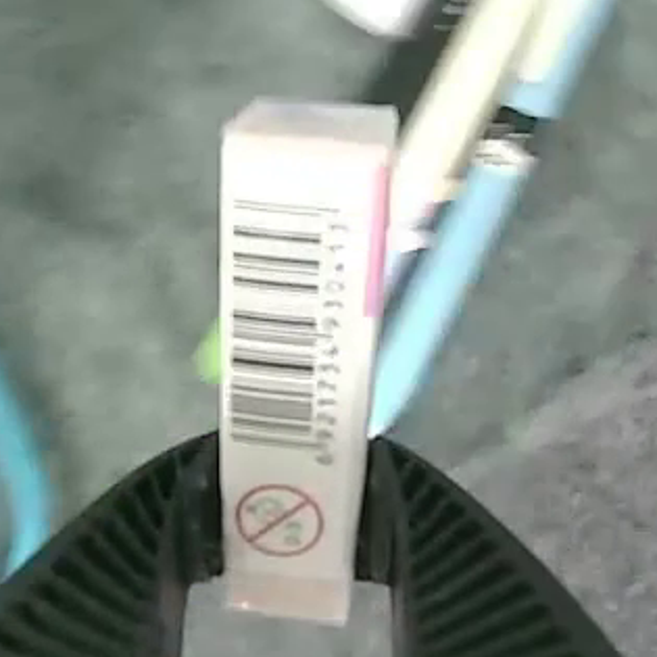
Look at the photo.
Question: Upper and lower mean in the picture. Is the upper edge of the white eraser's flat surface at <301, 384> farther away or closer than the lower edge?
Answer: Closer

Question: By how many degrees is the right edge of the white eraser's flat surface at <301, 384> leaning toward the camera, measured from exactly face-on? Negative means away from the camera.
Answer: 9

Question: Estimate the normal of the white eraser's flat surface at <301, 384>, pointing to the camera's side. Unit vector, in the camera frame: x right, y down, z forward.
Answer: x=-0.11, y=0.49, z=-0.87

